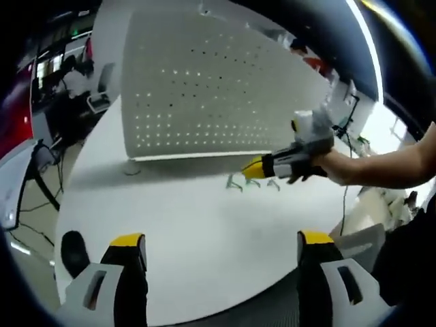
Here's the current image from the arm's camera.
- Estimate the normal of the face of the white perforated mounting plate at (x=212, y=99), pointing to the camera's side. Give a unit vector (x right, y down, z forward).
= [0.36, 0.65, -0.67]
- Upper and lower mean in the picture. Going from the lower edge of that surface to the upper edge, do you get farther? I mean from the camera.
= no
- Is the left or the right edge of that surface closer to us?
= the left edge
